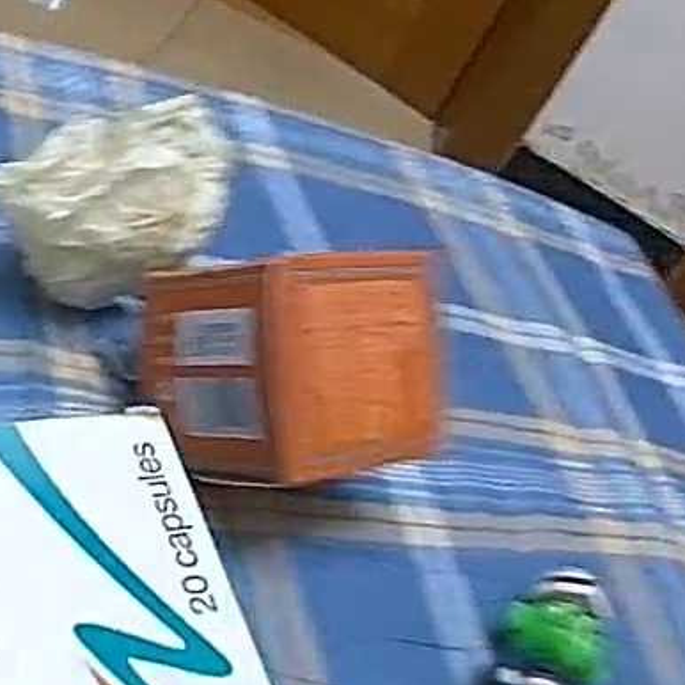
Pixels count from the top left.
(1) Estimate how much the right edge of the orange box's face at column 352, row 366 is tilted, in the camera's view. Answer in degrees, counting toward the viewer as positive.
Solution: -45
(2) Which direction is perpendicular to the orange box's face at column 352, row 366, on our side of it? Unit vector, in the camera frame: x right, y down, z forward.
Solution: (0.70, -0.03, -0.71)
